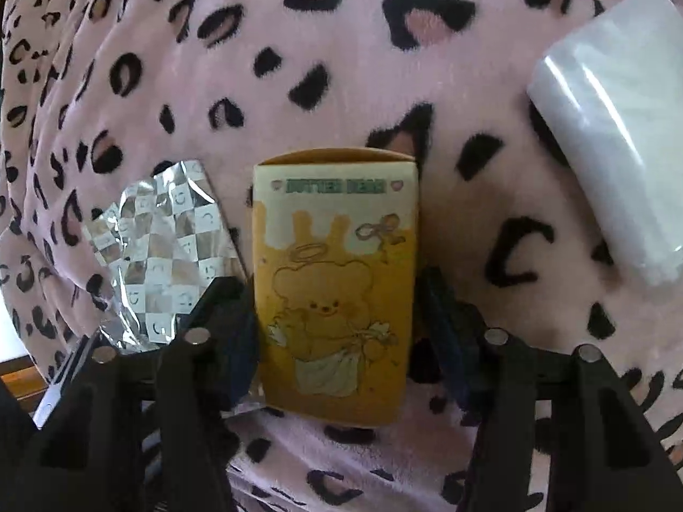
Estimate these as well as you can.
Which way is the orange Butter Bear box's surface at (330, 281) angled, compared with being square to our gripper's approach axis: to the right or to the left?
To the left.
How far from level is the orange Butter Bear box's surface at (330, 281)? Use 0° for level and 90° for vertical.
12 degrees.
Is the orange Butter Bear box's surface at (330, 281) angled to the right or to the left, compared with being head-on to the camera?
To the left.
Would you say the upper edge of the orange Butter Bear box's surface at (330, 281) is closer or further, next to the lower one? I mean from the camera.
Closer.
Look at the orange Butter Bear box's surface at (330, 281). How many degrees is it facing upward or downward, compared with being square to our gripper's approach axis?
Upward by 18 degrees.
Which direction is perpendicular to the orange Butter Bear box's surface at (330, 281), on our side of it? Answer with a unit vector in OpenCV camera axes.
x=-0.17, y=0.16, z=-0.97
